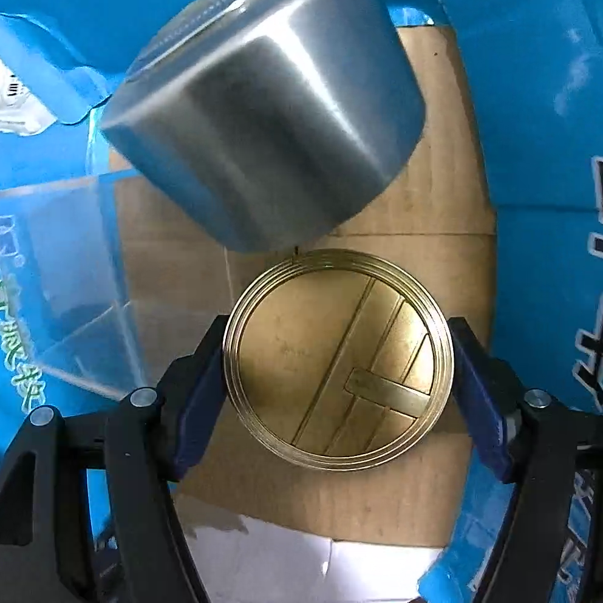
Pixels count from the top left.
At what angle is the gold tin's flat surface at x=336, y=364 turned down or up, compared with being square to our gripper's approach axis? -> up by 23°
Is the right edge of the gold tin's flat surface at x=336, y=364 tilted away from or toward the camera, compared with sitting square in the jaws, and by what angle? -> toward by 5°
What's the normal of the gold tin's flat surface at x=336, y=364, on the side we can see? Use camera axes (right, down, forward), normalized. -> [-0.16, 0.06, -0.98]
